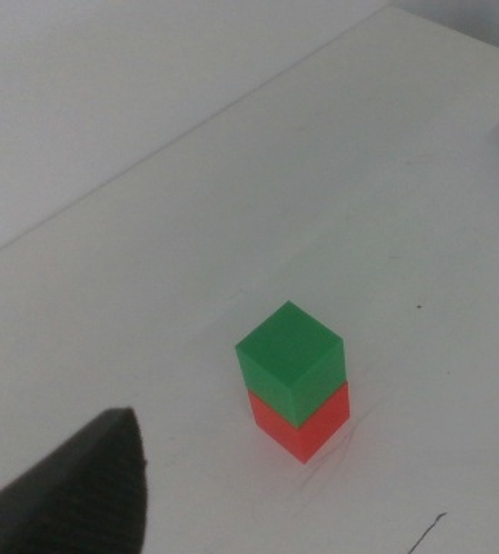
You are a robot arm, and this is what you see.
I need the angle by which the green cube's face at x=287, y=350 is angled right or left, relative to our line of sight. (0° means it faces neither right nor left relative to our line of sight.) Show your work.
Normal (right, down, forward): [-0.14, -0.60, -0.79]
Result: 6 deg left
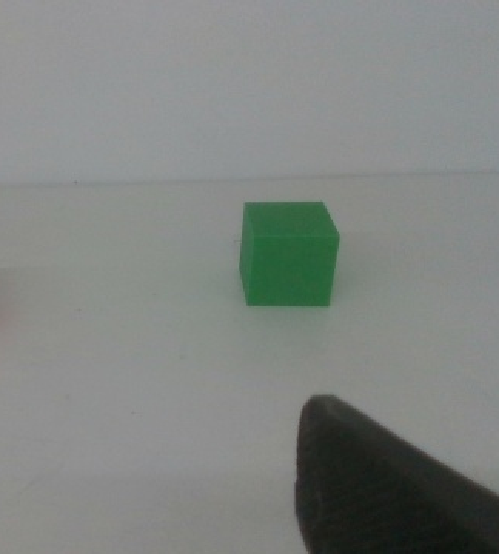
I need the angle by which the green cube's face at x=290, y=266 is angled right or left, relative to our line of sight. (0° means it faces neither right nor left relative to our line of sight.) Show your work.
Normal (right, down, forward): [0.07, 0.47, -0.88]
Result: 7 deg right
